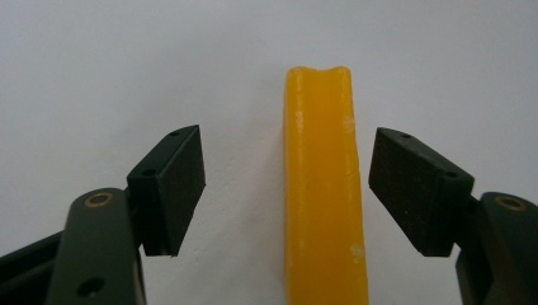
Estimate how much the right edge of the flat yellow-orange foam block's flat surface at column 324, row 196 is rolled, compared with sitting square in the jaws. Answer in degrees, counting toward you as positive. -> 2
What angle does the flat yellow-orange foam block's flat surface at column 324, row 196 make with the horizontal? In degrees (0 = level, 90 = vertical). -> 2 deg.
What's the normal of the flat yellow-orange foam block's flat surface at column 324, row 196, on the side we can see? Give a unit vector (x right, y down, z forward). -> [-0.04, -0.29, -0.96]
